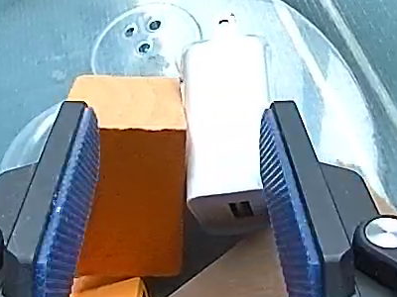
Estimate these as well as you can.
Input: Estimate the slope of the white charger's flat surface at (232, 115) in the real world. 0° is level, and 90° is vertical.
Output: 6°.
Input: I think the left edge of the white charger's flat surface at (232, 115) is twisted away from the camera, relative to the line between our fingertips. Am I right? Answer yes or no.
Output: Yes.
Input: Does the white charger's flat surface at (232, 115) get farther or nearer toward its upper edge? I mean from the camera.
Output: Farther.
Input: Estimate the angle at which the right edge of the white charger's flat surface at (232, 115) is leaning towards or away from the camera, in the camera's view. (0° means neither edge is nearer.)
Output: Towards the camera by 6°.
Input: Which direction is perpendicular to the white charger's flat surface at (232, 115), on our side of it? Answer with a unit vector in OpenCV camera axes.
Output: [-0.13, -0.46, -0.88]
